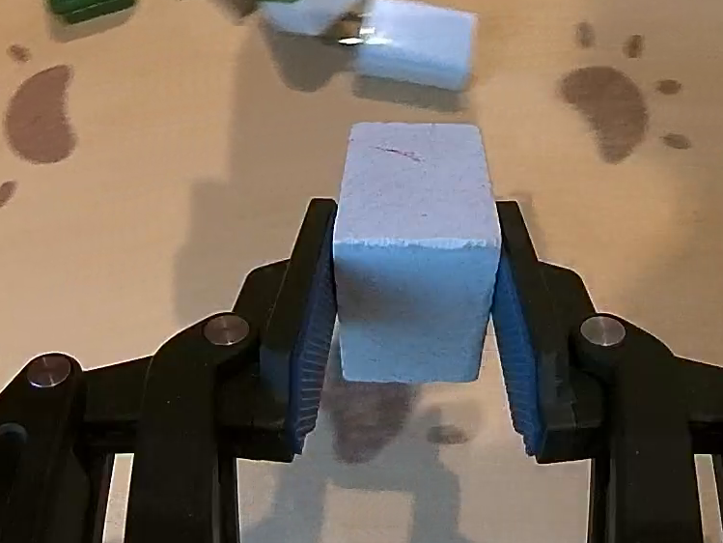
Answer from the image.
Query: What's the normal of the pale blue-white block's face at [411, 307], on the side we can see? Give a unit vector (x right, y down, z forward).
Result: x=-0.10, y=0.73, z=-0.68
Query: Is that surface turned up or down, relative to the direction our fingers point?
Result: down
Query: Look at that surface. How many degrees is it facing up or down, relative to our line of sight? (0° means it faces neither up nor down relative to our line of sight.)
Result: 51 deg down
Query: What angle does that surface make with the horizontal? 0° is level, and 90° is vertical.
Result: 55 deg
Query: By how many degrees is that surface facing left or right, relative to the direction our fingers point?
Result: 3 deg left
